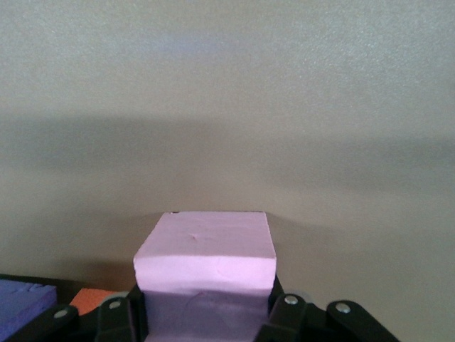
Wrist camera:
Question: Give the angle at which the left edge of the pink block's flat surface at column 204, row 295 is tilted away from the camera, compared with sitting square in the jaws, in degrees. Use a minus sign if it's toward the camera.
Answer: 2

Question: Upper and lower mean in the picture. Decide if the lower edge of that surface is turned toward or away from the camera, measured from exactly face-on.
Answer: Away

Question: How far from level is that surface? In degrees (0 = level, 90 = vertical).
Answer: 4 degrees

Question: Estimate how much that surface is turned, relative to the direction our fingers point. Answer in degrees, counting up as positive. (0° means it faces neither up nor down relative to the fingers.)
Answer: -5

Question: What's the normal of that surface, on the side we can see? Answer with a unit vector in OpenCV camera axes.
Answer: x=-0.03, y=0.20, z=-0.98

